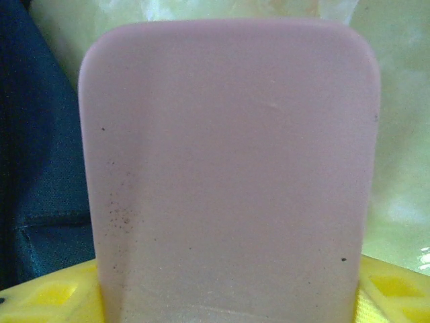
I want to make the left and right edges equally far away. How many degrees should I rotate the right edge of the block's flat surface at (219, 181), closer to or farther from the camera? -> Turn it 4° farther from the camera.
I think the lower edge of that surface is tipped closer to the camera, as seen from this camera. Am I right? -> No.
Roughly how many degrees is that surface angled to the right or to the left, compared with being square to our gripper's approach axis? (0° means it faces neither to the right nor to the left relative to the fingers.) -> 4° left.
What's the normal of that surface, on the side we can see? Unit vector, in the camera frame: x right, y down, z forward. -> x=-0.09, y=0.18, z=-0.98
